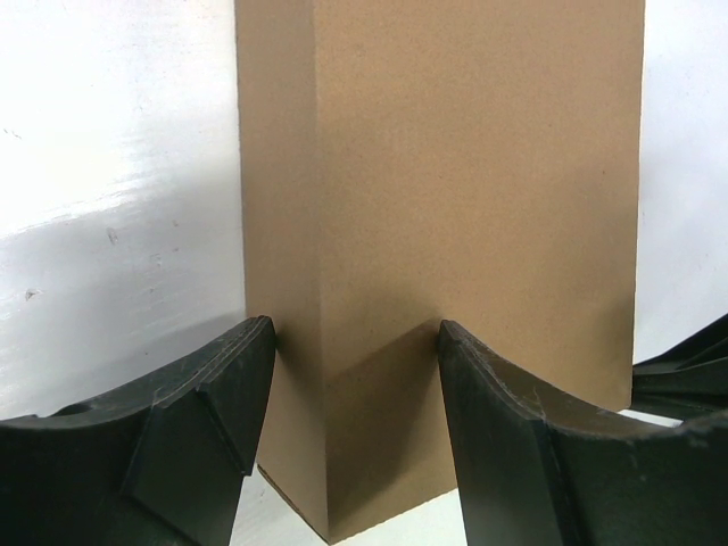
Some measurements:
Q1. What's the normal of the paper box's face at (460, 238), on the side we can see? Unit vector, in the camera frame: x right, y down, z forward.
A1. [0.53, 0.06, -0.84]

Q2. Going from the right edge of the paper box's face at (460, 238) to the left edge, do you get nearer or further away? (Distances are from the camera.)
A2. nearer

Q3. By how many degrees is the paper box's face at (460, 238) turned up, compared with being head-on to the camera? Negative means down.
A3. 0

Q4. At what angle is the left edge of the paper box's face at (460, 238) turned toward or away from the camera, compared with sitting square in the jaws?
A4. 34 degrees toward

